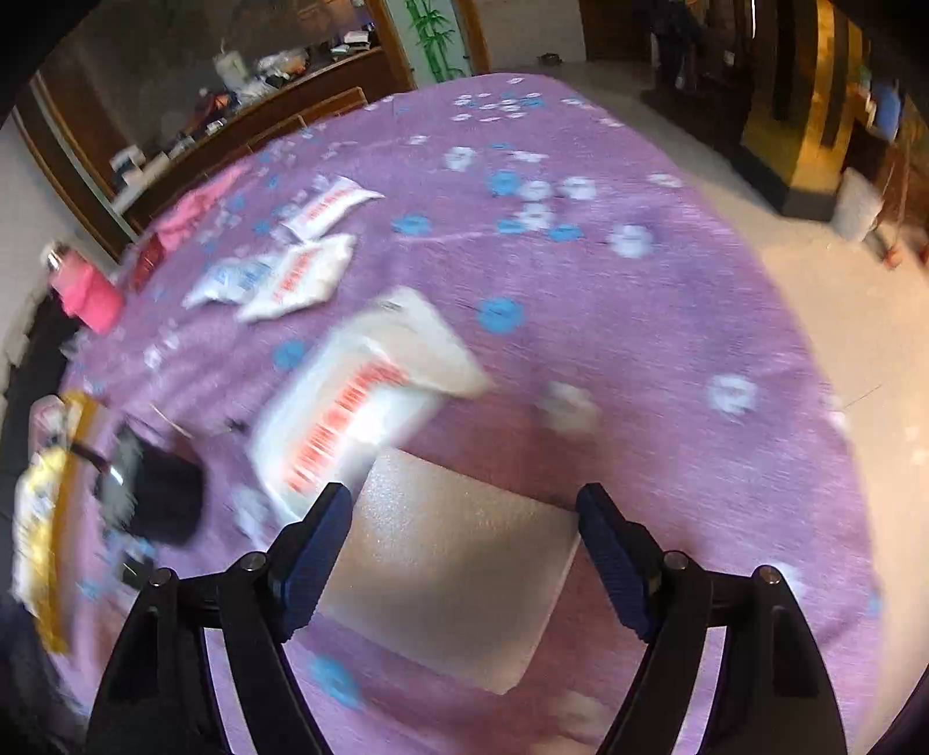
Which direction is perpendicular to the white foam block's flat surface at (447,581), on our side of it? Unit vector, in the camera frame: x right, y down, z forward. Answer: [-0.17, -0.47, -0.87]
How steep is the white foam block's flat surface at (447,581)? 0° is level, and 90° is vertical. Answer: 3°
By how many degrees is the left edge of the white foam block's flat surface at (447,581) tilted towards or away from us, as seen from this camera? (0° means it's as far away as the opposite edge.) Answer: 13° away from us
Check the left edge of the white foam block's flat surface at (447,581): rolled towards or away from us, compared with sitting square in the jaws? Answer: away from us
